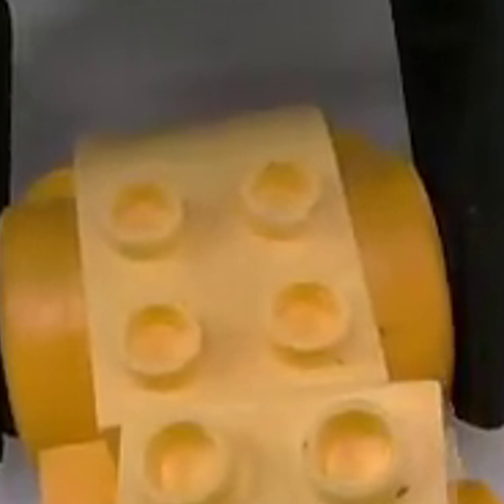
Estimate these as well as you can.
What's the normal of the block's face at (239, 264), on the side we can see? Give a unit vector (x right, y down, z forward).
x=-0.04, y=-0.42, z=-0.91
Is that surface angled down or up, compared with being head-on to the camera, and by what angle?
24 degrees up
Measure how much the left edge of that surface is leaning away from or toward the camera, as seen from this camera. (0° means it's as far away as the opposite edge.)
3 degrees away from the camera
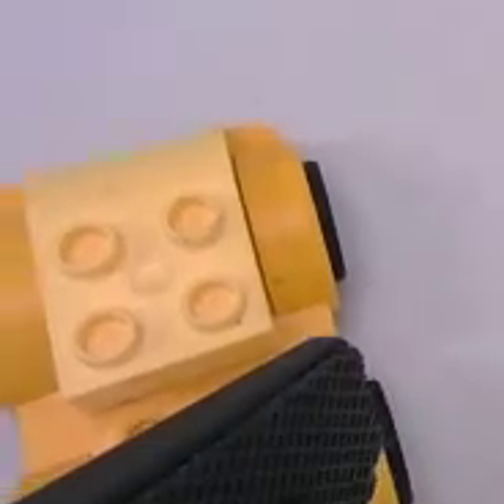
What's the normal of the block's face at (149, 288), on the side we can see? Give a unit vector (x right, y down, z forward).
x=-0.05, y=-0.28, z=-0.96
